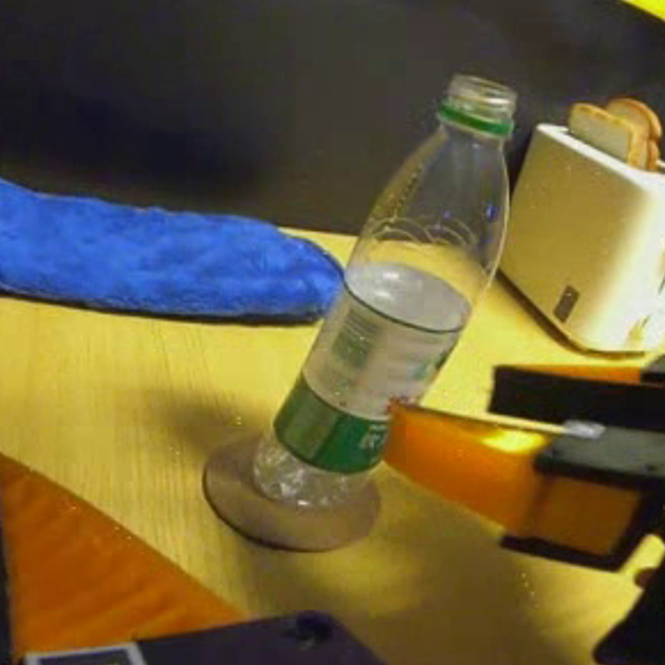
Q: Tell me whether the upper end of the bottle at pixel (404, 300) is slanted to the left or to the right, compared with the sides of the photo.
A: To the right.
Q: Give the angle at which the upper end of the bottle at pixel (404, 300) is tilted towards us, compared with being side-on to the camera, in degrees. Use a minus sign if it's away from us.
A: 19
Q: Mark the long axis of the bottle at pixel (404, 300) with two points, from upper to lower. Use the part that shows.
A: (488, 80) and (279, 503)
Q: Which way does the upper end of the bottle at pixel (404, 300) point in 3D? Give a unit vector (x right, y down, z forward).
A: [0.38, -0.85, -0.36]
